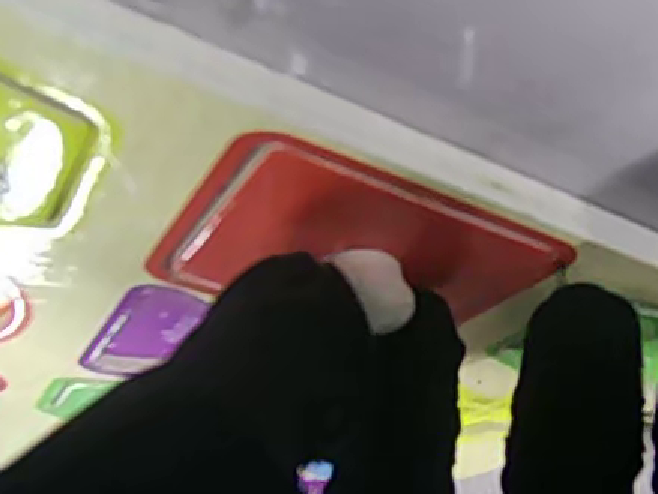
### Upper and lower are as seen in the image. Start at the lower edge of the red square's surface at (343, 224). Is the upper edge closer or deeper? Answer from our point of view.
Closer.

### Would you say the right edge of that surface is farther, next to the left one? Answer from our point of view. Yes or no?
No.

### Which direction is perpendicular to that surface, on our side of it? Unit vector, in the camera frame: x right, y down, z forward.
(-0.13, 0.86, -0.50)

